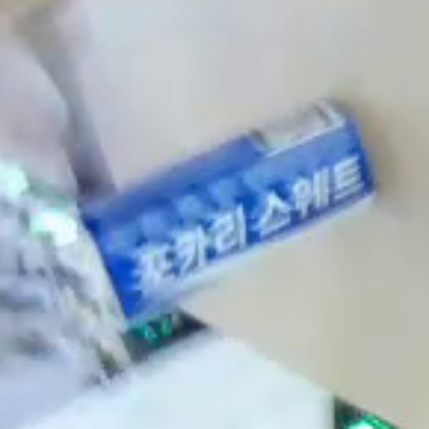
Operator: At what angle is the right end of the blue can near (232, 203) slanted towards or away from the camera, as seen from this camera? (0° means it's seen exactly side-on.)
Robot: Away from the camera by 18°
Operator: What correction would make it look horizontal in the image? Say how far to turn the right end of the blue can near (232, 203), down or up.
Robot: Turn it down by 28°
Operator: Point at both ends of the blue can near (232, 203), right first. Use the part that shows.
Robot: (361, 137) and (105, 273)
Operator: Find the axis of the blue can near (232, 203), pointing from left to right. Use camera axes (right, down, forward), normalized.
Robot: [0.86, -0.42, 0.29]
